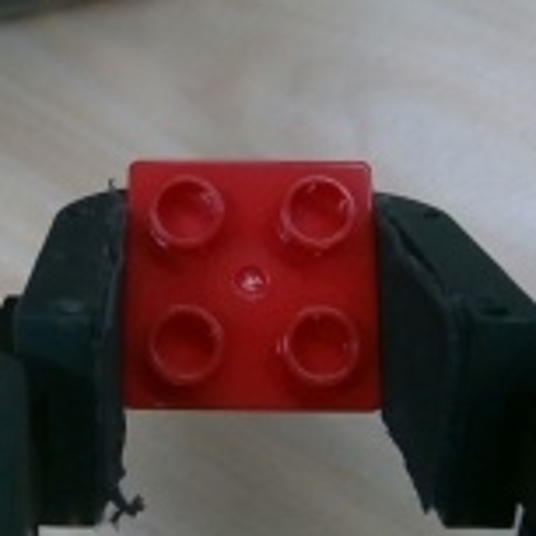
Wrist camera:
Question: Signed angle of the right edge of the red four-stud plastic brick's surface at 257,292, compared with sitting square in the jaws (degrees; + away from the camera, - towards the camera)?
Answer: -4

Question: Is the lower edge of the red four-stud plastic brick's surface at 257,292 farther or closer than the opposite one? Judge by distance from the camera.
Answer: Closer.

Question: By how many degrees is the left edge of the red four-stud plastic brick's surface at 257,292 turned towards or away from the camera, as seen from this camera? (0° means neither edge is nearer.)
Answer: 2 degrees towards.

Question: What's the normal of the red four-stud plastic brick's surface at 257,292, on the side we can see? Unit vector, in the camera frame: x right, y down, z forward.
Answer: [0.05, -0.20, -0.98]

